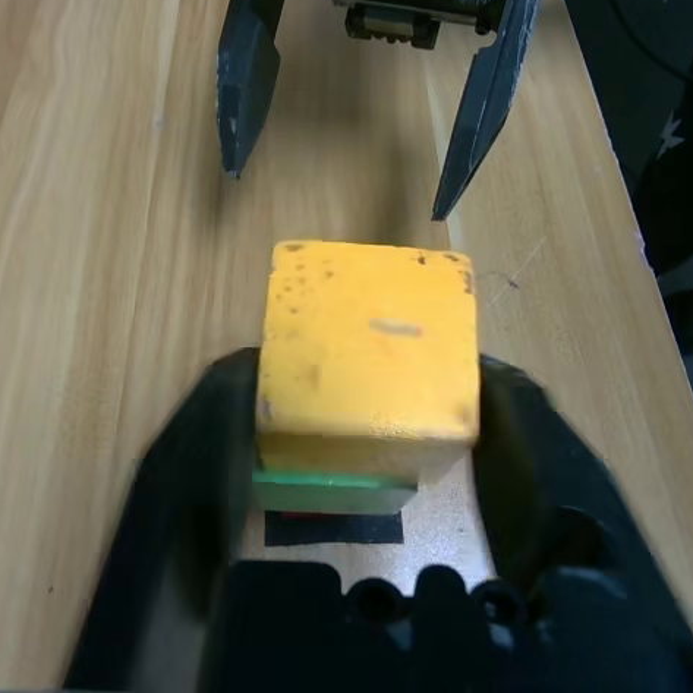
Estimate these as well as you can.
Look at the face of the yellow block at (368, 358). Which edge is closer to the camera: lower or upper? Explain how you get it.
Normal (right, down, forward): x=0.06, y=-0.44, z=-0.89
Result: The lower edge.
